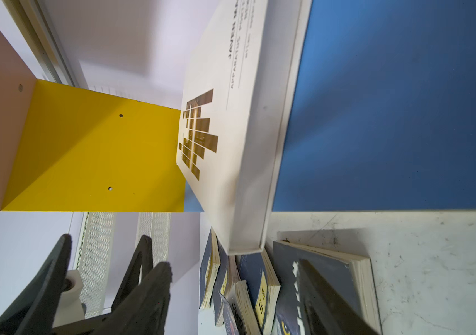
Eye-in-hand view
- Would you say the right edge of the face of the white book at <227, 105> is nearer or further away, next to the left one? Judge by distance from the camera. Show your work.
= Normal (right, down, forward): (-0.89, -0.06, -0.45)
Result: Nearer.
